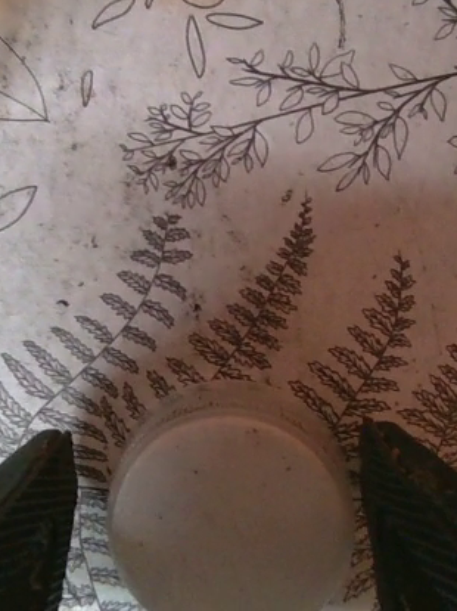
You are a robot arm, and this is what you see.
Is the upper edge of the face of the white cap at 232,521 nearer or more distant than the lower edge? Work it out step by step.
Normal (right, down, forward): (-0.03, 0.15, -0.99)
Result: Nearer.
